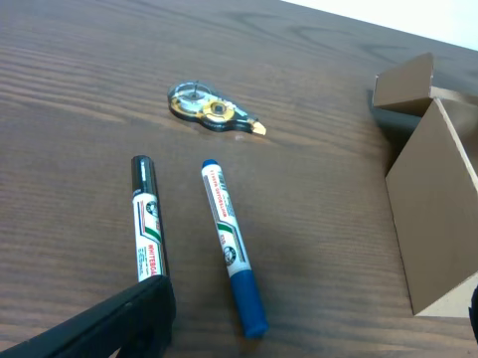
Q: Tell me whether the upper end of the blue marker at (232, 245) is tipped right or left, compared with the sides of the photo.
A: Left.
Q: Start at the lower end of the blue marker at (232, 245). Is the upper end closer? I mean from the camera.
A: No.
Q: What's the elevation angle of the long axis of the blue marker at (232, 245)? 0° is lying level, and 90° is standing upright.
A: 2°.
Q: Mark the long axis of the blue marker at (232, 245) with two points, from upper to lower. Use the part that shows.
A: (209, 159) and (258, 337)
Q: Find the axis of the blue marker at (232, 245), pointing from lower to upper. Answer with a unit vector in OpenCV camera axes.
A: [-0.24, -0.77, 0.59]
